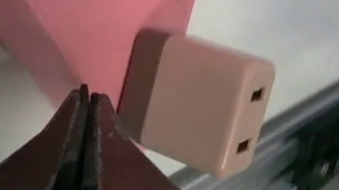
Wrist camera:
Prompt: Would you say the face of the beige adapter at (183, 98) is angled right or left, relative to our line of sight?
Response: Left

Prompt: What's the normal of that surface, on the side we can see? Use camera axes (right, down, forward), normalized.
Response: [-0.47, 0.04, -0.88]

